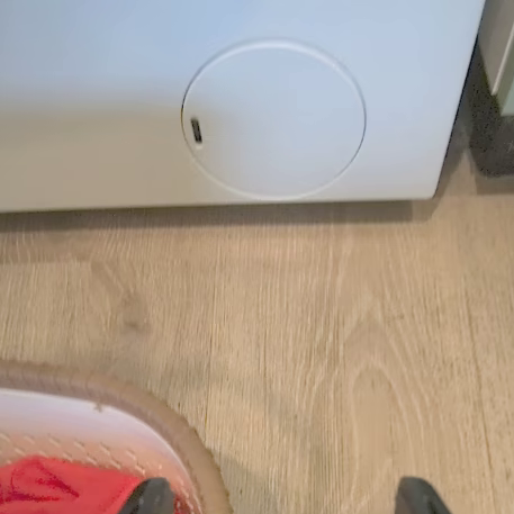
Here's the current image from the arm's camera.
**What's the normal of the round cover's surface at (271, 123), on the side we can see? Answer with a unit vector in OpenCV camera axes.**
x=0.00, y=0.81, z=-0.59

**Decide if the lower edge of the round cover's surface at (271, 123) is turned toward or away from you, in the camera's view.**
away

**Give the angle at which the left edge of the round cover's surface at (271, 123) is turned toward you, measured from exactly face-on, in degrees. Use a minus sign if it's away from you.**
1

